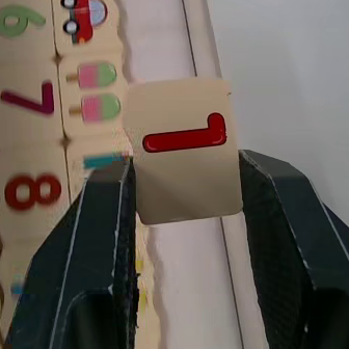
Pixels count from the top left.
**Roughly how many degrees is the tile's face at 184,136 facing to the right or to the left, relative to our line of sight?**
4° to the right.

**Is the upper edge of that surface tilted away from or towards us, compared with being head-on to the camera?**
Away from us.

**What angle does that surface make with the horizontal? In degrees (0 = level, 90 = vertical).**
3°.

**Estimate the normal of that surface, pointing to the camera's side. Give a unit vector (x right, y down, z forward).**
(0.05, -0.16, -0.99)

